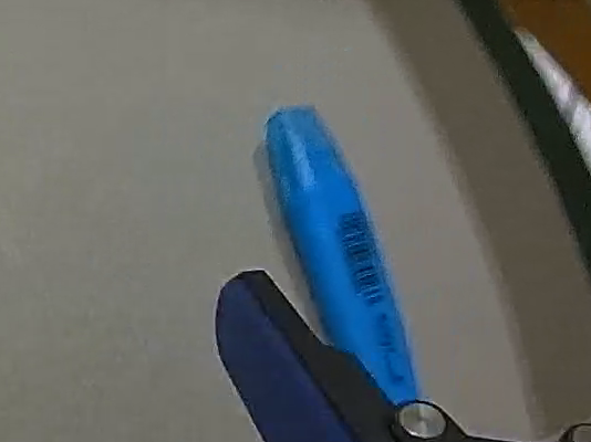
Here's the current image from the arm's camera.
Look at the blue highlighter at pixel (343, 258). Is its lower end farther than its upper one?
No

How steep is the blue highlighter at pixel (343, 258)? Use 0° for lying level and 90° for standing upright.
3°

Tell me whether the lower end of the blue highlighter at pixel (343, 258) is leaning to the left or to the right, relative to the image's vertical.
To the right

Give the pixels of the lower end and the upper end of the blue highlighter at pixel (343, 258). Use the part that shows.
(398, 408) and (277, 111)

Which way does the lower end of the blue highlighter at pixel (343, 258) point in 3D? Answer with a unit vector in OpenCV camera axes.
x=0.40, y=0.89, z=-0.24

